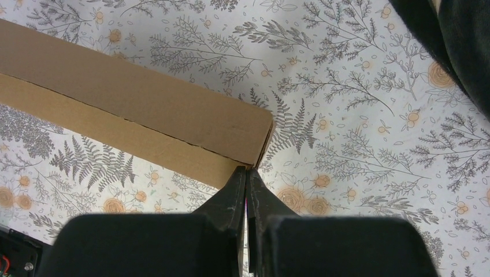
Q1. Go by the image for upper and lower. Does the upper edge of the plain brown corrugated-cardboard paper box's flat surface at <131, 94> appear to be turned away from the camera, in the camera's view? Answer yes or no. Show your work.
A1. Normal (right, down, forward): x=0.05, y=-0.49, z=-0.87
Result: yes

